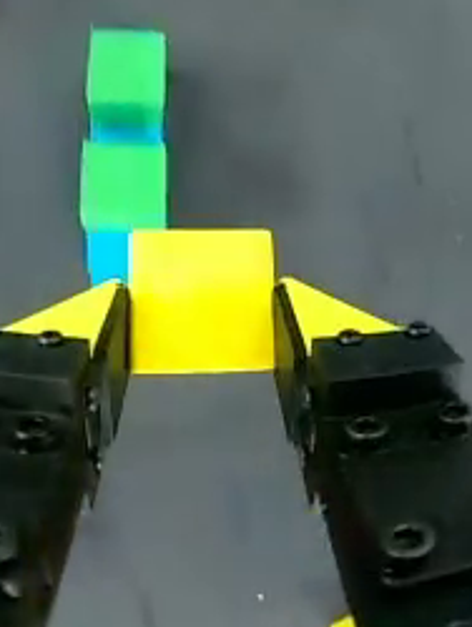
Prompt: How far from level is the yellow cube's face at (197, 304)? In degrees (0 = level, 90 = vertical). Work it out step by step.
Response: Normal (right, down, forward): (0.09, 0.02, -1.00)
Up: (0.18, -0.03, -0.98)
Result: 6 degrees.

